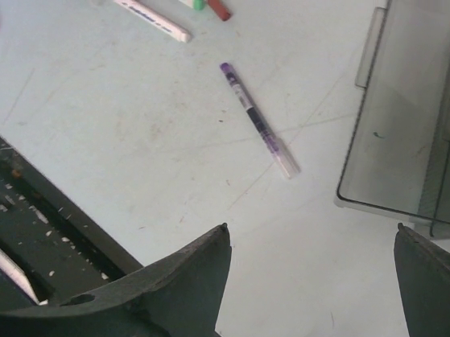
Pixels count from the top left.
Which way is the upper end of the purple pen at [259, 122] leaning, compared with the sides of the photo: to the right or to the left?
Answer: Left
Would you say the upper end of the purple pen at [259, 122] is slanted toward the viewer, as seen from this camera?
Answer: No
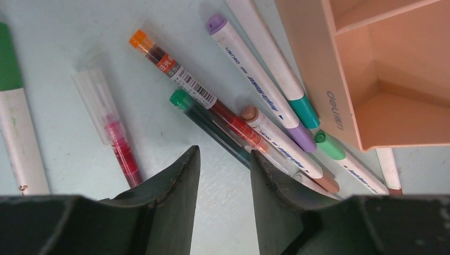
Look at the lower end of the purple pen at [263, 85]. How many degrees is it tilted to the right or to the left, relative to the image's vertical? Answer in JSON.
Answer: {"direction": "right", "degrees": 38}
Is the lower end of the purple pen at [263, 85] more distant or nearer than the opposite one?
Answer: More distant
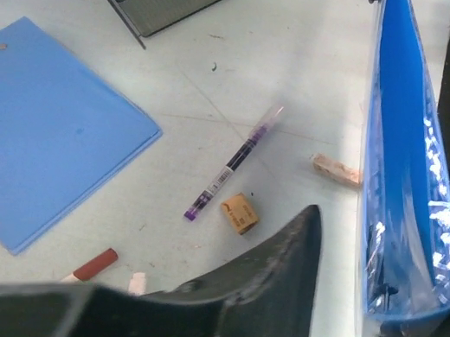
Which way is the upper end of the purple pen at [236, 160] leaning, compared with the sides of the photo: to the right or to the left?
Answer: Right
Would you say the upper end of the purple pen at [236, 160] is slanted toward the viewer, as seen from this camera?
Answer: No
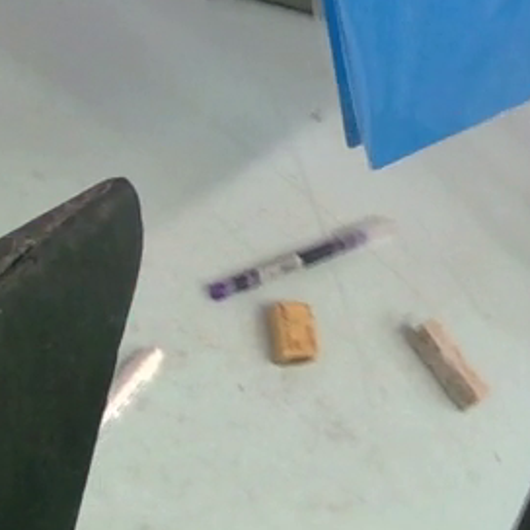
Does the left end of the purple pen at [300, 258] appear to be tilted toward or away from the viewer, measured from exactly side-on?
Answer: Toward
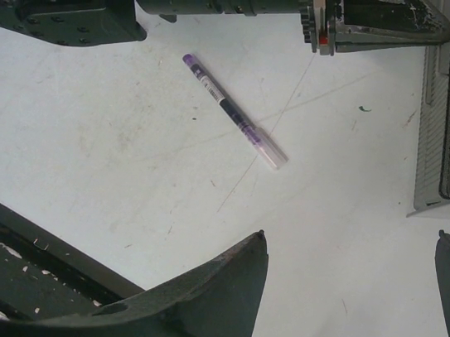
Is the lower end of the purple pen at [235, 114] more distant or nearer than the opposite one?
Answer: Nearer
